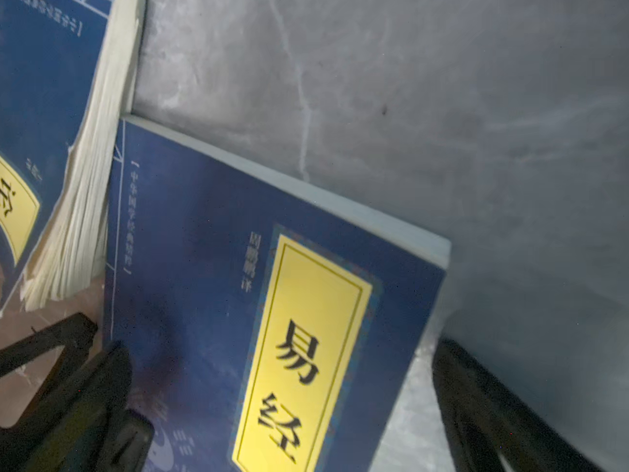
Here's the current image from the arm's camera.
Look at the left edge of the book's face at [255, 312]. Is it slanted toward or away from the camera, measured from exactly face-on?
Away from the camera.
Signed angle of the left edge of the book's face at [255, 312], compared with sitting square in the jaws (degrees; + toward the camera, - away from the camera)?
-31
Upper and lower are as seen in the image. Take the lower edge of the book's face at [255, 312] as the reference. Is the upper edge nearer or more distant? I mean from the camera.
Nearer.
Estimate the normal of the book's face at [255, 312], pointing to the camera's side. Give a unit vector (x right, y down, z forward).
[-0.41, 0.30, -0.86]
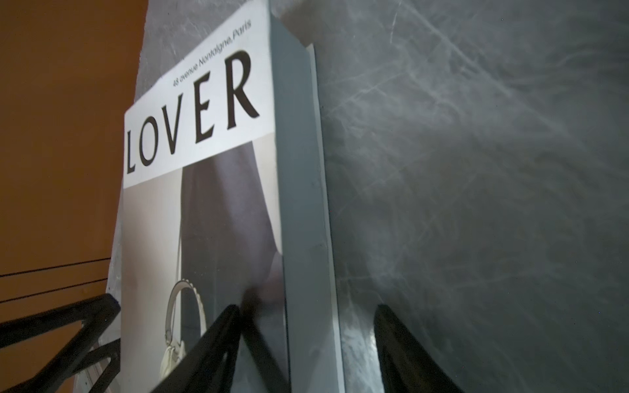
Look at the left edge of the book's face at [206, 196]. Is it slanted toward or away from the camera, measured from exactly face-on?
Away from the camera.
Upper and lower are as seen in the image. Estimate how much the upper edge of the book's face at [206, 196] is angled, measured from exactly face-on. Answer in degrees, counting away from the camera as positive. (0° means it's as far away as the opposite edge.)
3
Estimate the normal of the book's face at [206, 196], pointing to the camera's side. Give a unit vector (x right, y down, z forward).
[-0.52, -0.03, -0.85]
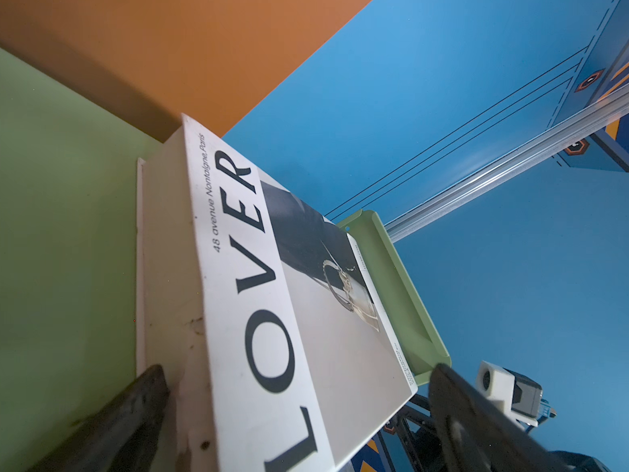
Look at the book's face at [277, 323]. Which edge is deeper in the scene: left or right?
The right edge.
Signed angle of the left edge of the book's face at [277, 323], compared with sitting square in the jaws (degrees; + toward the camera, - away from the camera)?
53
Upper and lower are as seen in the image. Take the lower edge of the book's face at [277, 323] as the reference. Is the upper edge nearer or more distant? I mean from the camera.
More distant.
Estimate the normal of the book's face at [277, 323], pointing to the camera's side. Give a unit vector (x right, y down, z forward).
[0.82, -0.48, -0.33]
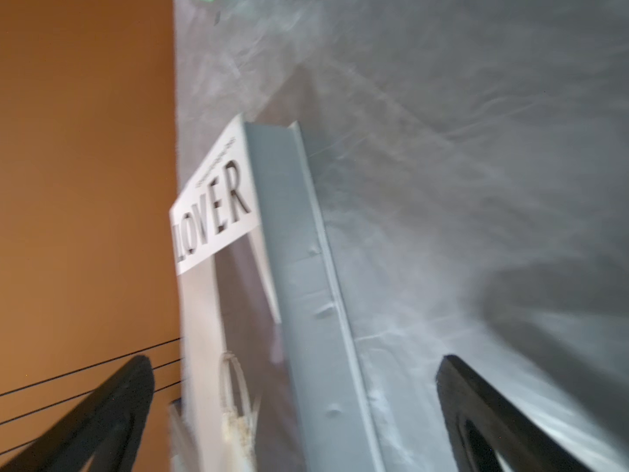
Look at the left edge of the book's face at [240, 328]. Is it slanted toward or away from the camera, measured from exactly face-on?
Away from the camera.
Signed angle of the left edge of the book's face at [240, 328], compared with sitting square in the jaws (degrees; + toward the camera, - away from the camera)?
-53
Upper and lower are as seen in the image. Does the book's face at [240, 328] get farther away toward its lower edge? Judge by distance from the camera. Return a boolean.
True
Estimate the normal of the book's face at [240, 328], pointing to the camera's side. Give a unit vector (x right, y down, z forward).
[-0.75, 0.12, -0.65]
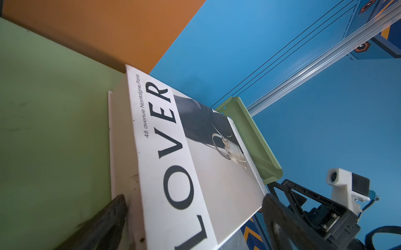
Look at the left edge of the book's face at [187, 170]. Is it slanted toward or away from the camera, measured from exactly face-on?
Toward the camera.
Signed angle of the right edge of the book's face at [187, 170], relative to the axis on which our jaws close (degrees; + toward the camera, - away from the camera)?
-45
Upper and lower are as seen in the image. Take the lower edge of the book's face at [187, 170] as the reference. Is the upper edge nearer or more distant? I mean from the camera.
More distant.
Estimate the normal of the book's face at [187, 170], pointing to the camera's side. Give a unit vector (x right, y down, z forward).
[0.73, -0.52, -0.45]
